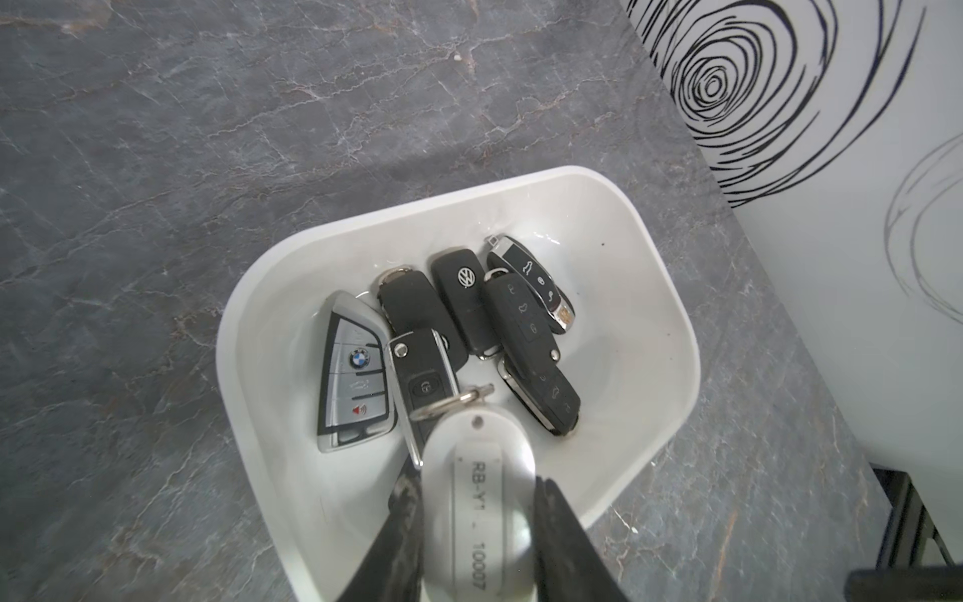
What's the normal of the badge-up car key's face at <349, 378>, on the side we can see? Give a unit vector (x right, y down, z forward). [0.39, -0.29, -0.87]
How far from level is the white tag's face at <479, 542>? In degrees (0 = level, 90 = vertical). 27 degrees.
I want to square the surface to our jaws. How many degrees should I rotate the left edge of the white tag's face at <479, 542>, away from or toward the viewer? Turn it toward the viewer by 2 degrees.
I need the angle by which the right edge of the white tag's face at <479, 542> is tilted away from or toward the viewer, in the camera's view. Toward by 2 degrees.
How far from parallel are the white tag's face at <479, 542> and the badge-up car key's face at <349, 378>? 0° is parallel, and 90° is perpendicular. 27 degrees.
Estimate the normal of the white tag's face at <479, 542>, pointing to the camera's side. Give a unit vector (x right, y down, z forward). [-0.02, -0.10, -1.00]
